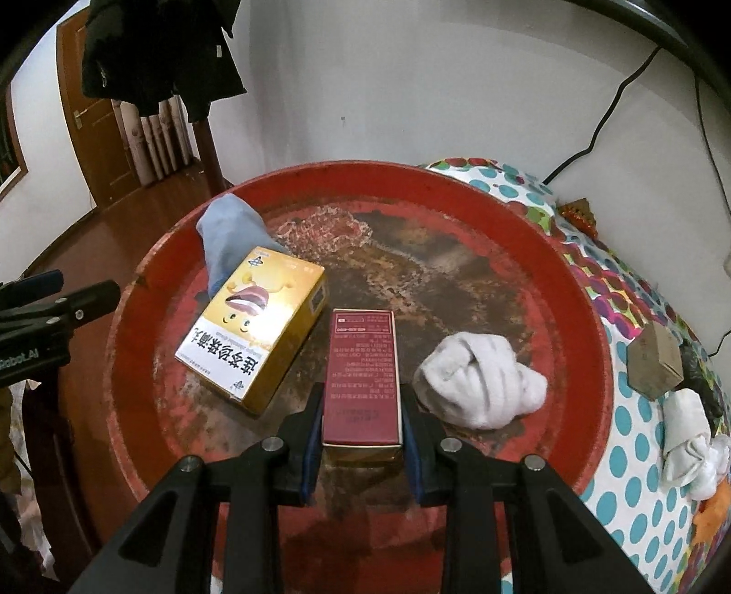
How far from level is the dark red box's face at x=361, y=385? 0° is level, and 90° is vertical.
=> 2 degrees
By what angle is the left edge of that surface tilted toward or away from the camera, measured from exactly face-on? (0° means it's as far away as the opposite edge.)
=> 0 degrees
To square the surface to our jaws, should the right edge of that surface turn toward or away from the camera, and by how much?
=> turn it 1 degree away from the camera
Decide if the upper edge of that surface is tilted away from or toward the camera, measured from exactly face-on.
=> away from the camera
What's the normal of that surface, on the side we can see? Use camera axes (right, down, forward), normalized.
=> [0.00, -0.66, -0.75]
